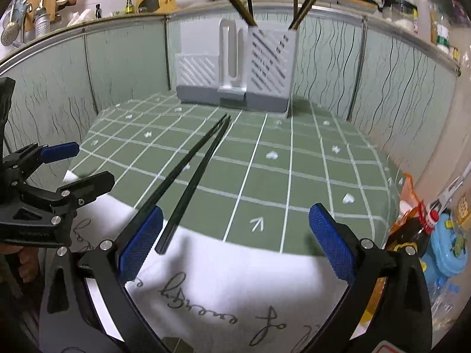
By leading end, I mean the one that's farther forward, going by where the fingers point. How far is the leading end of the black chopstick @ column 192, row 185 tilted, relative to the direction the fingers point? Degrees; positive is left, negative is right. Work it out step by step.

Ends: upper column 230, row 117; lower column 158, row 253
Axis, lower to upper (right, down, forward): x=0.22, y=-0.68, z=0.70
Fingers: x=-0.01, y=-0.35, z=0.94
Result: -14

